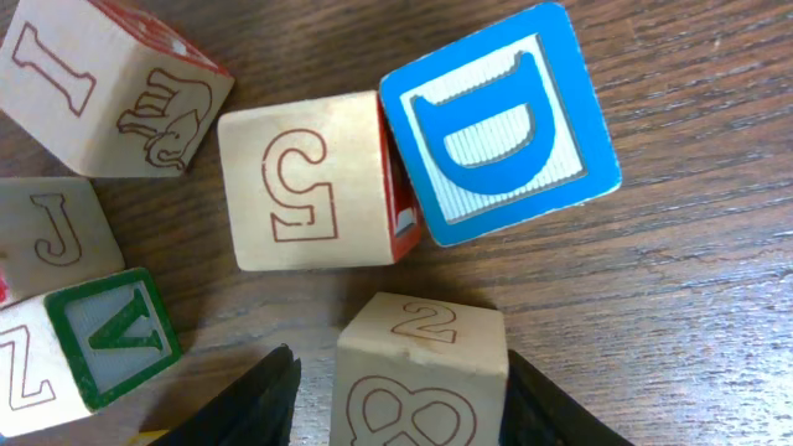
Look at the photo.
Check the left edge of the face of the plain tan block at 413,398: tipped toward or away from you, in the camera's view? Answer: Away
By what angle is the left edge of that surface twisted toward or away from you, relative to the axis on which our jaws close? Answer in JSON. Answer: {"direction": "away", "degrees": 10}
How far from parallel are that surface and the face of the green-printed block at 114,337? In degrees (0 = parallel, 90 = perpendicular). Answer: 86 deg
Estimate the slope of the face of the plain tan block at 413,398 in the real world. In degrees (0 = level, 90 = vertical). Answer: 4 deg
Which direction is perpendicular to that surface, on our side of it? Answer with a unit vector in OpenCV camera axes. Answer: [-0.17, 0.07, -0.98]
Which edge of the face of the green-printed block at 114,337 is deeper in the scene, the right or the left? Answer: Right
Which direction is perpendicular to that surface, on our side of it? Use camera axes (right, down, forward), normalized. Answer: [0.91, -0.33, -0.26]
